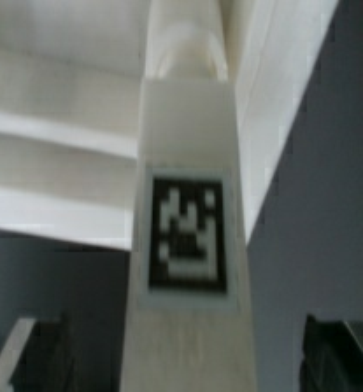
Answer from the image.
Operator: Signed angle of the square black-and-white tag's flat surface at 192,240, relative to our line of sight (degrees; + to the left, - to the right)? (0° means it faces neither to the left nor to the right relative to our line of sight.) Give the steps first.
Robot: Normal (right, down, forward): [0.05, -0.51, -0.86]
Result: -5
